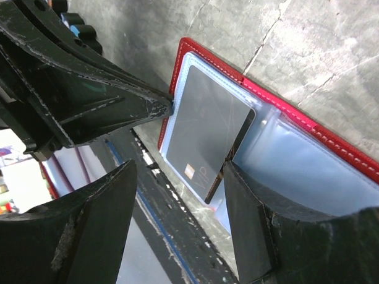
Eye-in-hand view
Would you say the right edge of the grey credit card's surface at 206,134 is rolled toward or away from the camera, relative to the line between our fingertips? toward the camera
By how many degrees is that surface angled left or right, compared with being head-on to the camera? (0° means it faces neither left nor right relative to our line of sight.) left by 47 degrees
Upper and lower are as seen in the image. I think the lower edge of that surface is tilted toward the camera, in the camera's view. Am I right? no
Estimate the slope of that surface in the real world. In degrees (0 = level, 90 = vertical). 2 degrees
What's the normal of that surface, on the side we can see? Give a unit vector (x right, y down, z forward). x=-0.75, y=0.26, z=-0.61
